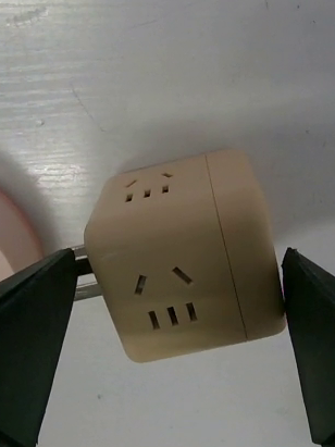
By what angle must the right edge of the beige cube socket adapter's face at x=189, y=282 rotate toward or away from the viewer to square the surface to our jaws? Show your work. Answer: Normal (right, down, forward): (-0.03, 0.42, -0.91)
Line between the fingertips: (1.00, 0.00, -0.07)
Result: Turn it 2 degrees toward the viewer
